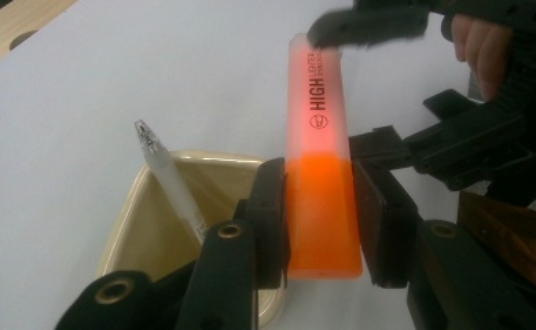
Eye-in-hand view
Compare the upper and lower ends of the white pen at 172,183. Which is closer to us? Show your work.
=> Ends: upper 138,121; lower 205,241
Axis, lower to upper (right, down, forward): [-0.29, -0.83, -0.47]
Result: The upper end.
